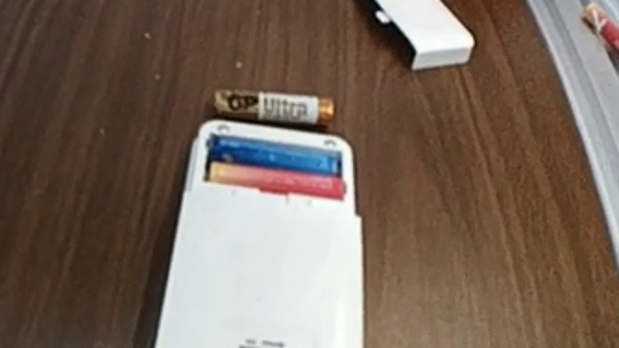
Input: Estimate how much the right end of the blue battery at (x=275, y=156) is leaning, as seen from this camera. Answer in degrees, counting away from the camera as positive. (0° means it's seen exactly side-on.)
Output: 7
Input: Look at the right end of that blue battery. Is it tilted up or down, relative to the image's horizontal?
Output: down
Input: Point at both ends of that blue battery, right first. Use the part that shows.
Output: (x=341, y=165) and (x=209, y=146)
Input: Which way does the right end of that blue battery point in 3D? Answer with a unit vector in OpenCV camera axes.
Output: x=0.97, y=0.14, z=0.17
